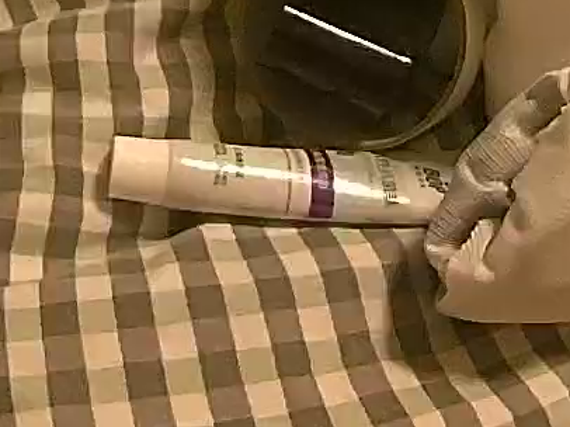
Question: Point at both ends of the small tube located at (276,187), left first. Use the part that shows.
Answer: (106,167) and (447,193)

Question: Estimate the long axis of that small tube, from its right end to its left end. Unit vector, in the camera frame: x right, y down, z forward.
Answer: x=-0.97, y=-0.07, z=-0.22

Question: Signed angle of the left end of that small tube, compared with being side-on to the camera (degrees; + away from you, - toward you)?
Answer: -12

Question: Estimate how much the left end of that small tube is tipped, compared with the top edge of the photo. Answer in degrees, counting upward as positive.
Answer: 4

